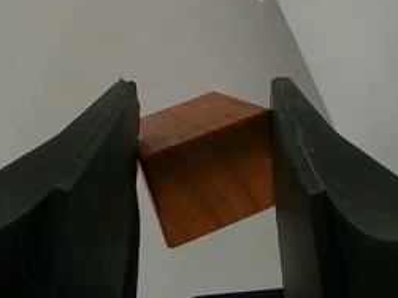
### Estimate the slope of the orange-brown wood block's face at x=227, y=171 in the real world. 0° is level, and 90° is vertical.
85 degrees

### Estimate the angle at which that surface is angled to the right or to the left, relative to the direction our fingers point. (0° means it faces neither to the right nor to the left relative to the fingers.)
right by 18 degrees

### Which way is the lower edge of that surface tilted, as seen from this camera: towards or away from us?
away

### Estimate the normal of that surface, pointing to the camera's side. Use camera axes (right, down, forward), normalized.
(0.27, 0.74, -0.62)

